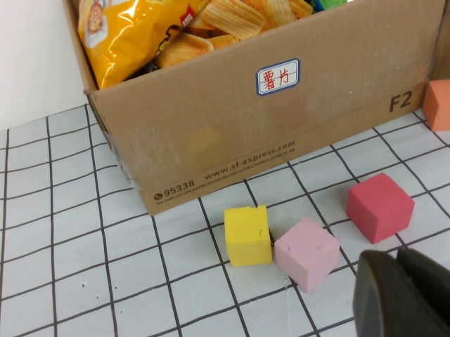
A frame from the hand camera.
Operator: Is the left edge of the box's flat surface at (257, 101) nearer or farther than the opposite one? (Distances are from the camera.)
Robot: Nearer
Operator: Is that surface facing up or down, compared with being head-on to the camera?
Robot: Down
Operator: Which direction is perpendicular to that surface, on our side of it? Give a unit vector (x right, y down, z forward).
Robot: [0.38, 0.69, -0.62]
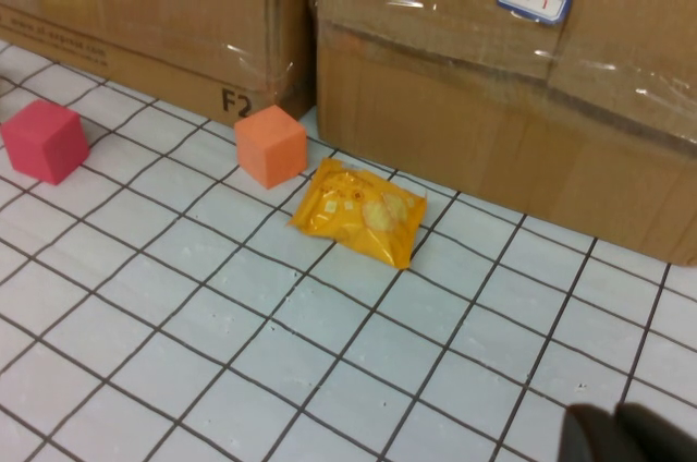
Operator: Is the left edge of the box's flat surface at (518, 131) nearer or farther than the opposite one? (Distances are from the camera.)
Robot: Farther
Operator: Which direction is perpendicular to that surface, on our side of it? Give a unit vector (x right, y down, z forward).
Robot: [-0.43, 0.69, -0.58]
